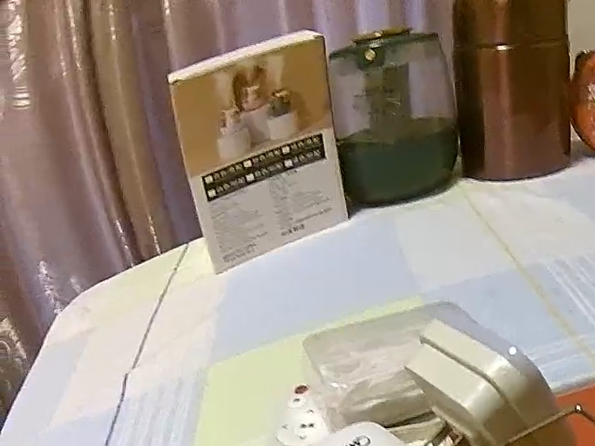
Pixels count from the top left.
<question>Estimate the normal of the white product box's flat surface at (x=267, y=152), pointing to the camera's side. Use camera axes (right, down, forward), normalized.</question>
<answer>(0.21, 0.22, -0.95)</answer>
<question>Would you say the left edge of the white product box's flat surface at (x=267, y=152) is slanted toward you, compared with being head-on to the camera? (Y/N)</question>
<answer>Y</answer>
